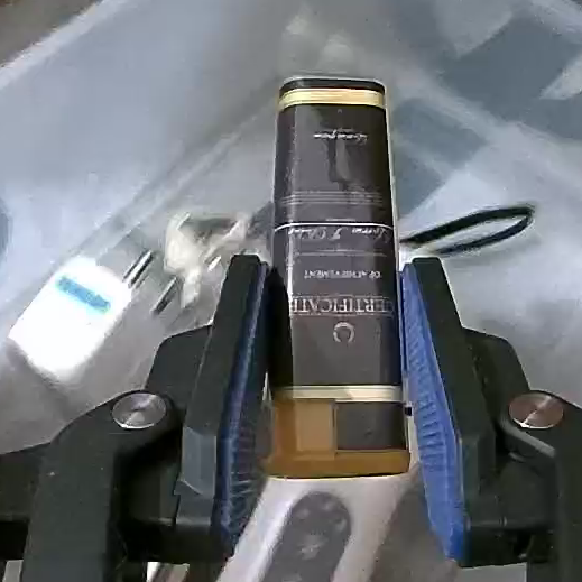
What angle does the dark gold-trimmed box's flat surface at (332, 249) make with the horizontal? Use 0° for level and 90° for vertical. 10°
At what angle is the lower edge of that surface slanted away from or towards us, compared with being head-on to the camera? Towards us by 19°
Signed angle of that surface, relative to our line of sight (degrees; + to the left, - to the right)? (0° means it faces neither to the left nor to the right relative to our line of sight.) -4
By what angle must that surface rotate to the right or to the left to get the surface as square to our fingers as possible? Turn it to the left by 5°
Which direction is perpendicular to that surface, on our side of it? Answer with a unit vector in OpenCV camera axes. (0.02, -0.27, -0.96)
